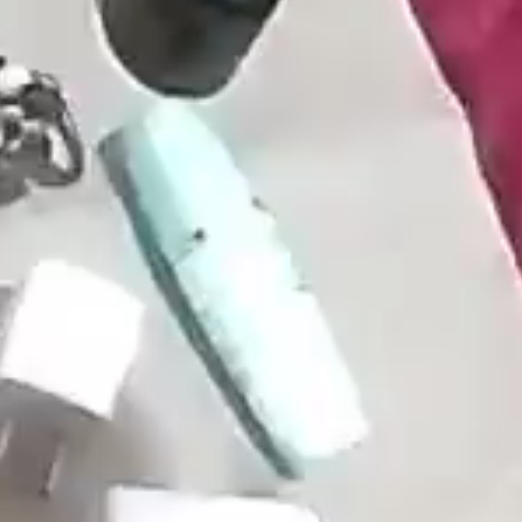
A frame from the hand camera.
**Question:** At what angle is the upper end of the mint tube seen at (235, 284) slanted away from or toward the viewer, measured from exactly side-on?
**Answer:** away from the viewer by 6°

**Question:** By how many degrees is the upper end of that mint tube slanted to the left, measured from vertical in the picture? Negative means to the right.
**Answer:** 29

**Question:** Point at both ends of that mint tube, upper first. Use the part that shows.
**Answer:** (130, 103) and (333, 469)

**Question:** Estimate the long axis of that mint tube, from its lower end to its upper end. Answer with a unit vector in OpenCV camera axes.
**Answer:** (-0.52, -0.85, 0.10)

